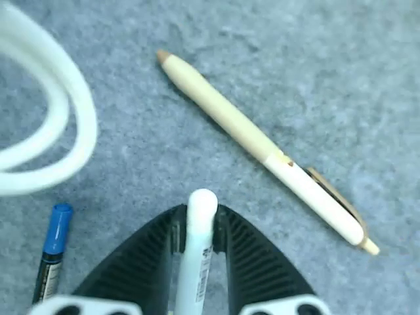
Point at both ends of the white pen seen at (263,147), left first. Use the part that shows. (156,52) and (380,251)
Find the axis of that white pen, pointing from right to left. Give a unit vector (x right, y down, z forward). (-0.75, -0.64, -0.13)
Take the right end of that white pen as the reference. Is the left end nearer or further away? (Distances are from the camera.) Nearer
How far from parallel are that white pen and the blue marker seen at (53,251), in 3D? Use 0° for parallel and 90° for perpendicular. 67°
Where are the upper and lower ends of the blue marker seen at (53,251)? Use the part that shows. (64,204) and (42,303)
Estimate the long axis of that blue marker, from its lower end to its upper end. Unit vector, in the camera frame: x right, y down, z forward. (0.31, -0.93, -0.22)
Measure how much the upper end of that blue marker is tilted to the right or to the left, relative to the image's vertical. 13° right
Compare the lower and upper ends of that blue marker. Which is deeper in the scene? Lower
